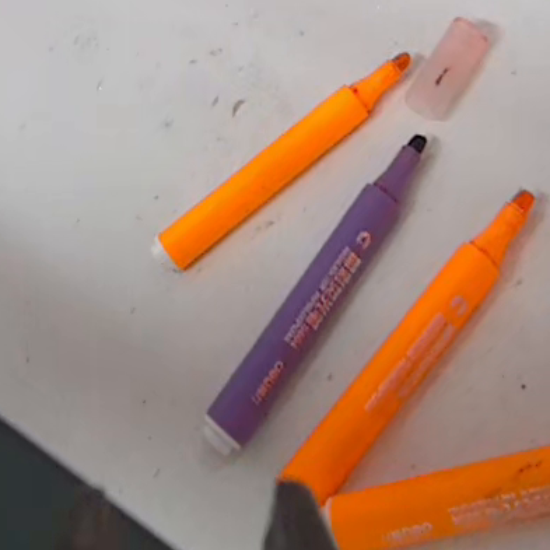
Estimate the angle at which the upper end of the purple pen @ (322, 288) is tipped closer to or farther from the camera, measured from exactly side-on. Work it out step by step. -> Ends: upper (424, 136); lower (215, 447)
Axis, lower to upper (right, down, forward): (0.60, -0.79, 0.10)
Result: farther by 7°
